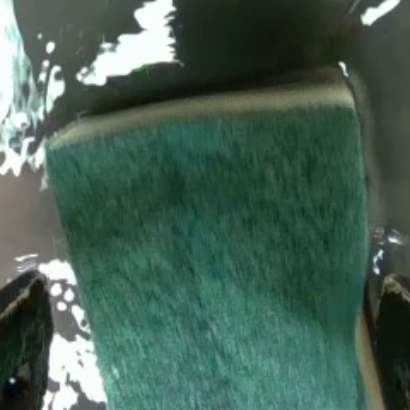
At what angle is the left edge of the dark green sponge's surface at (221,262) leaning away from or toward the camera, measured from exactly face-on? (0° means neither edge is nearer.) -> Away by 4°
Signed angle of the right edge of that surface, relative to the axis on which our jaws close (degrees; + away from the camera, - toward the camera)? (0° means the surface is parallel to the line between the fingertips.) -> -4
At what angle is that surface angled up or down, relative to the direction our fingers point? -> Up by 13°
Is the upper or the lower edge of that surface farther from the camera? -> Lower
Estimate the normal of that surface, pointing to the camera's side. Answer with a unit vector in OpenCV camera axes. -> [-0.09, 0.37, -0.92]
